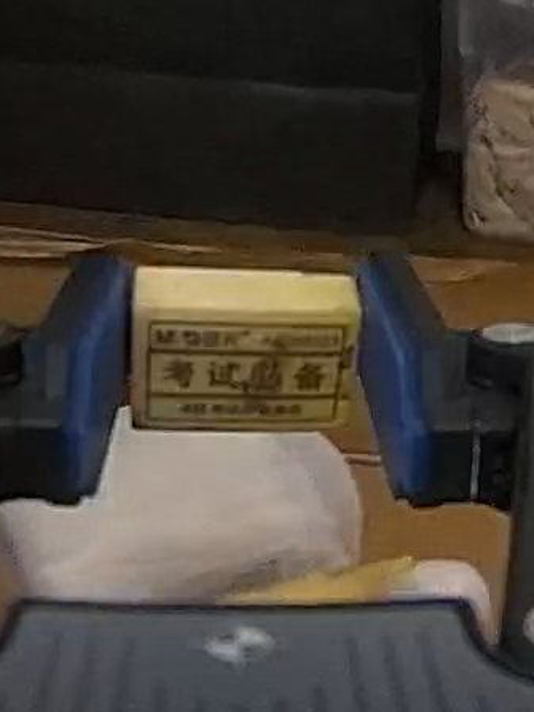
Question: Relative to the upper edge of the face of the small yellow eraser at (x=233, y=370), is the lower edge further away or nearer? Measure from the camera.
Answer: further away

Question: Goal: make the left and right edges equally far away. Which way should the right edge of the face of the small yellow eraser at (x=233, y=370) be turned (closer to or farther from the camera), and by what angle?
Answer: turn it 3 deg closer to the camera

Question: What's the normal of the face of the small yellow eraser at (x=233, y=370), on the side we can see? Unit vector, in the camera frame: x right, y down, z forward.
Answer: [0.07, 0.56, -0.83]

